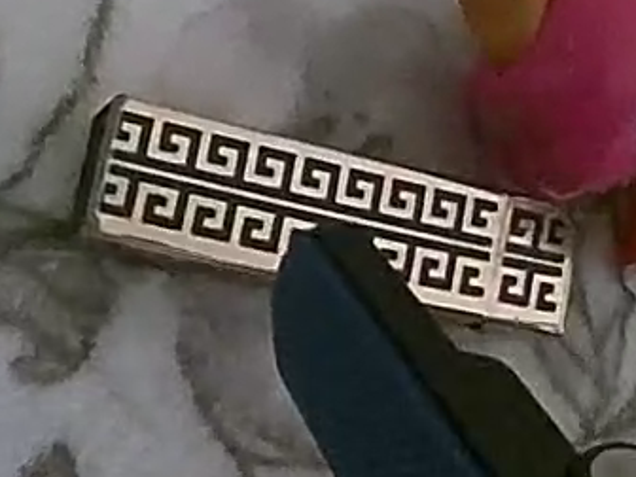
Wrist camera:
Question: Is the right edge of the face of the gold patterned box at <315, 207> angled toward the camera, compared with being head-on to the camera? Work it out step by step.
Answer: Normal (right, down, forward): x=0.38, y=-0.06, z=-0.92
Result: no

